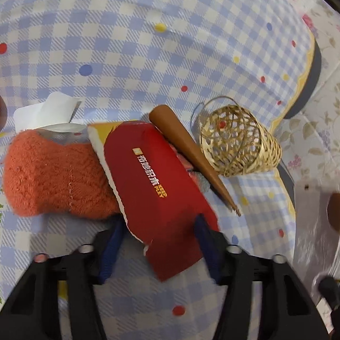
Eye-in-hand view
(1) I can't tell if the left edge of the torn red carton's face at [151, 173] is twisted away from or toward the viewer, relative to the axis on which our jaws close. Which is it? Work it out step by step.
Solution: Normal (right, down, forward): [0.39, -0.61, -0.69]
Line between the fingertips: [1.00, 0.01, 0.08]
Result: toward
